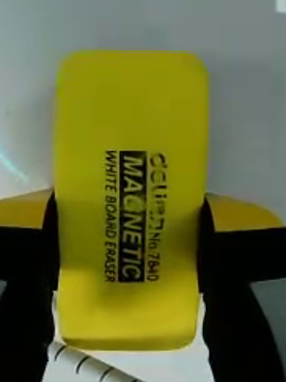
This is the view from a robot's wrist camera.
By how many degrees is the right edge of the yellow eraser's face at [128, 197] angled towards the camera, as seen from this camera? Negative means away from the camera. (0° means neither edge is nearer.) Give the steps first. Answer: Normal (right, down, forward): [0.06, 0.19, -0.98]
Result: -1
